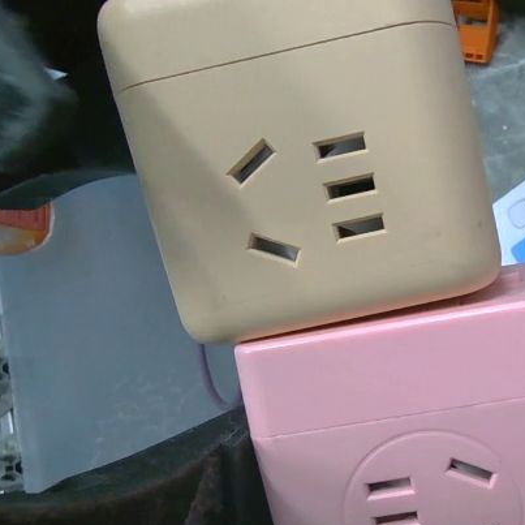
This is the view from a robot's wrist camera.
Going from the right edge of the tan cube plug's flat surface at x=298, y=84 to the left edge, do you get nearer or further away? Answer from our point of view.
further away
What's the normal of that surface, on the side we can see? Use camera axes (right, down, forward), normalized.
(-0.33, 0.08, -0.94)
